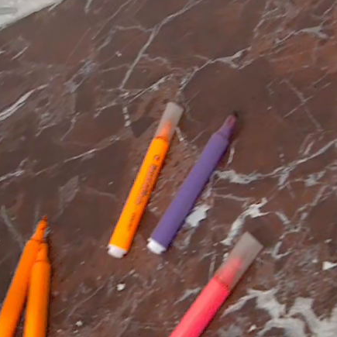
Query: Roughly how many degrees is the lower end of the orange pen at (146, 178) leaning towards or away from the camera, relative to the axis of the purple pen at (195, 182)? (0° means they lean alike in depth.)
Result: 13° towards the camera
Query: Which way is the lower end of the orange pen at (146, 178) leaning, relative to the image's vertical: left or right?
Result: left
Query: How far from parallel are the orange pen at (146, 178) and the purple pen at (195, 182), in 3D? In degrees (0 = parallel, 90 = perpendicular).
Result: 17°
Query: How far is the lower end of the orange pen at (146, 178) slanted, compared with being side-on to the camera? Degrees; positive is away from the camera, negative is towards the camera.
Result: -19
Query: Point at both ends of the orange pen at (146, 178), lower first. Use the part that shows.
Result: (114, 256) and (176, 104)
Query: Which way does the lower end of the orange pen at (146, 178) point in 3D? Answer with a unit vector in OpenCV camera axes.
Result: [-0.35, 0.87, -0.34]
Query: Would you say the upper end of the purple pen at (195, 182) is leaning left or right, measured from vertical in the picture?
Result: right
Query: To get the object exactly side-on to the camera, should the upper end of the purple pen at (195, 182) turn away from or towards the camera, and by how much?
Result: turn it 8° towards the camera
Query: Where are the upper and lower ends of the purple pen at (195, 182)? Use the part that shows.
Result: (236, 115) and (153, 252)
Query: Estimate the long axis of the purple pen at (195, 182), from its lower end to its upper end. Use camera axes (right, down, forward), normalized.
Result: [0.55, -0.82, 0.13]
